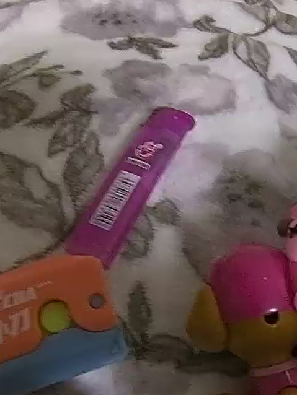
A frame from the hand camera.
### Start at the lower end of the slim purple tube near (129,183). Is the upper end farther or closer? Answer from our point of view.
farther

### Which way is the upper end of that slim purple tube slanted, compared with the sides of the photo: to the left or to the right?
right

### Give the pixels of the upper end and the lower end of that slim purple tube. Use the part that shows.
(179,107) and (85,262)

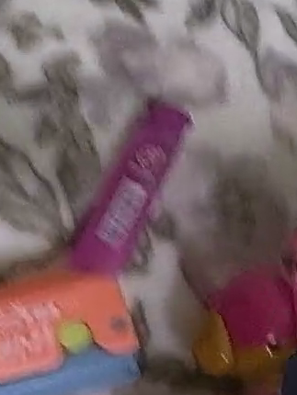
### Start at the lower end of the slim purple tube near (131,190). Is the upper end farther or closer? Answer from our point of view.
farther

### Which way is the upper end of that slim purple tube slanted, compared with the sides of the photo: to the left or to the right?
right

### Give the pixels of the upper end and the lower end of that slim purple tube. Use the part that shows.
(174,105) and (87,275)

